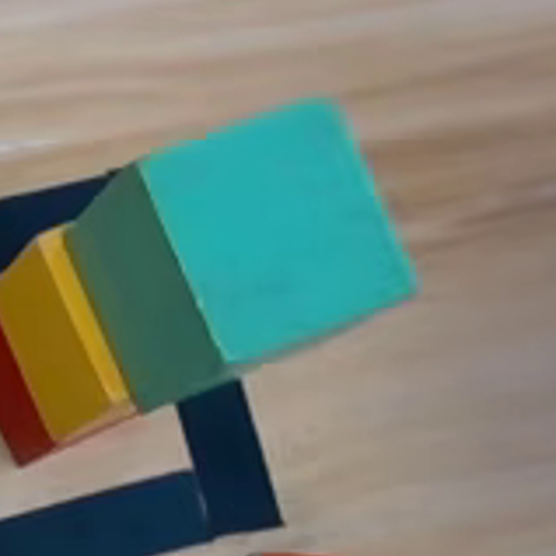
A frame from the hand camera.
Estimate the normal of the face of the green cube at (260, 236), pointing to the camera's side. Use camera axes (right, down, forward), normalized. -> [0.42, -0.27, -0.87]
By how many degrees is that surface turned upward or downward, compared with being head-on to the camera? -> 19° up
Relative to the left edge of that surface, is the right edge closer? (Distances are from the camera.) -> no
